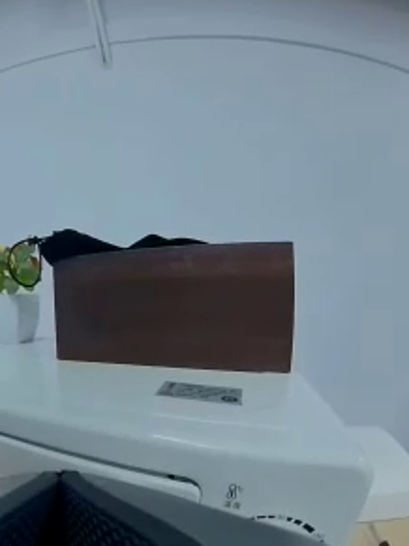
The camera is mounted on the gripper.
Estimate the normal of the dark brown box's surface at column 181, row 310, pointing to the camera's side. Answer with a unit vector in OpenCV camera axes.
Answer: (-0.01, -0.11, -0.99)
